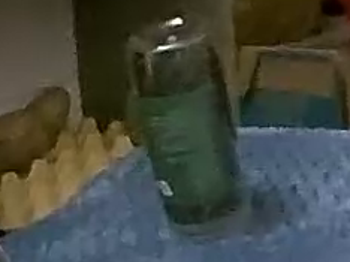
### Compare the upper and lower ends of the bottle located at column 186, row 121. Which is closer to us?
the upper end

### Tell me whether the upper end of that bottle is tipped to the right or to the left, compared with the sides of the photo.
to the left

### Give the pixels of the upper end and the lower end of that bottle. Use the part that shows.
column 164, row 19 and column 213, row 222

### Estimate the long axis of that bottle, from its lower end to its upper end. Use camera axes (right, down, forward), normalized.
x=-0.26, y=-0.91, z=-0.32

